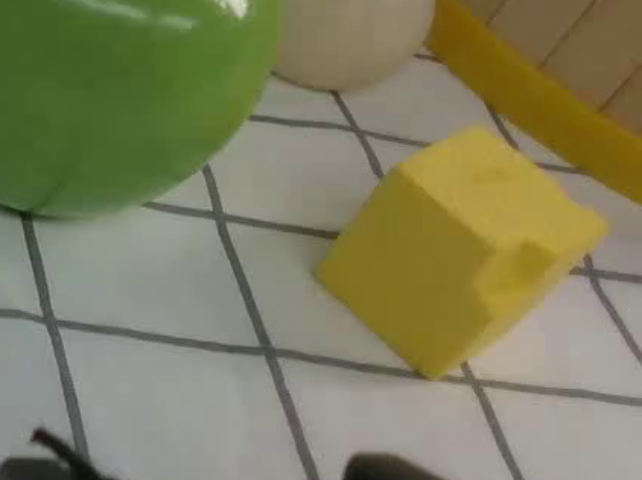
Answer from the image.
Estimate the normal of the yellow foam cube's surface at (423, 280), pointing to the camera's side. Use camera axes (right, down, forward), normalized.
[-0.47, 0.27, -0.84]
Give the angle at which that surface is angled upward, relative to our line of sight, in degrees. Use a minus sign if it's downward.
-19
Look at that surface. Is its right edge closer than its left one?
yes
